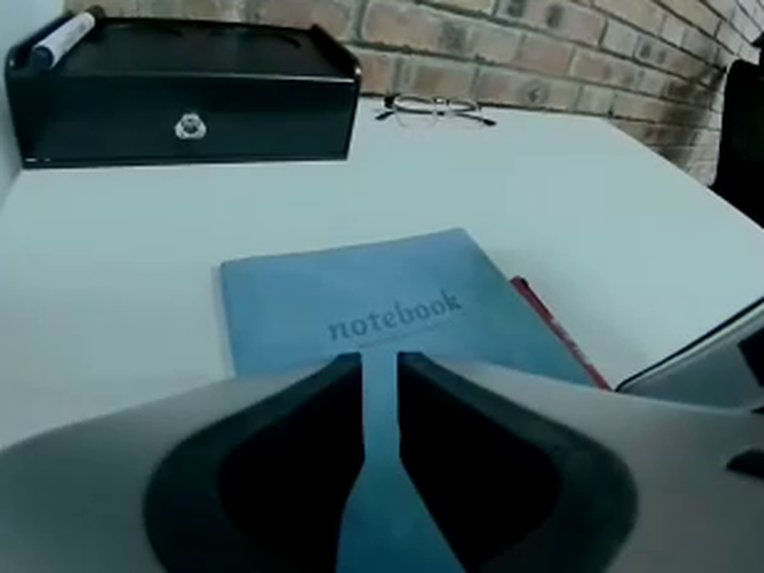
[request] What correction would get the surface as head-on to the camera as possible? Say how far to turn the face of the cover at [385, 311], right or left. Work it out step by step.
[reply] Normal (right, down, forward): x=0.20, y=-0.65, z=-0.74
Result: Turn it left by 15 deg
